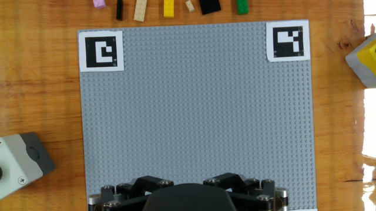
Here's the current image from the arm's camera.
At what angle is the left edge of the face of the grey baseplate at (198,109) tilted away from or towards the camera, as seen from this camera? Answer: towards by 3 degrees
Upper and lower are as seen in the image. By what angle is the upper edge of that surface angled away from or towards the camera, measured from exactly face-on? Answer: towards by 1 degree
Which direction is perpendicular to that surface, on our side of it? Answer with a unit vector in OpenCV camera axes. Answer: [0.01, -0.01, -1.00]
